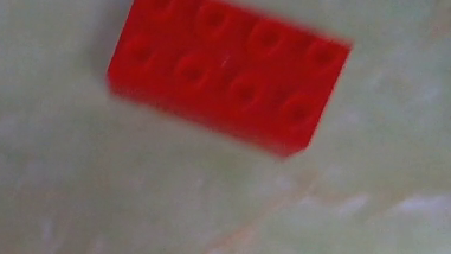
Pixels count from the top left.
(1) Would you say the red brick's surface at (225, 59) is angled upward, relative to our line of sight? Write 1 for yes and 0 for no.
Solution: 1
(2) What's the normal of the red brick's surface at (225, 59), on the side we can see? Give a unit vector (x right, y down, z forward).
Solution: x=0.19, y=-0.19, z=-0.96
